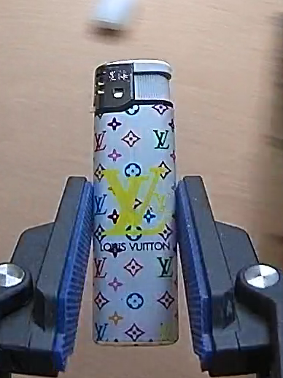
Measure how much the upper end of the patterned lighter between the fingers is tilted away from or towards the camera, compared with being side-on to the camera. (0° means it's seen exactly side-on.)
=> 7° away
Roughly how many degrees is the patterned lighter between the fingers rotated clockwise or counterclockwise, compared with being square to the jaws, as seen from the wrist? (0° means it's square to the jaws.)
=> 1° clockwise
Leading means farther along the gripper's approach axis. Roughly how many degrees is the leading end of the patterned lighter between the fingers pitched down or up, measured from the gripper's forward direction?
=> 53° up
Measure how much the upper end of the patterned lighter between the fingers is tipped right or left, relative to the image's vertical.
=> 1° right
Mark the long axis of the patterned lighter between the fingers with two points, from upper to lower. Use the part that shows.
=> (136, 60) and (130, 344)
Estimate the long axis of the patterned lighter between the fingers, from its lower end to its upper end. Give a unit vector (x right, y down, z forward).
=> (0.02, -0.99, 0.14)
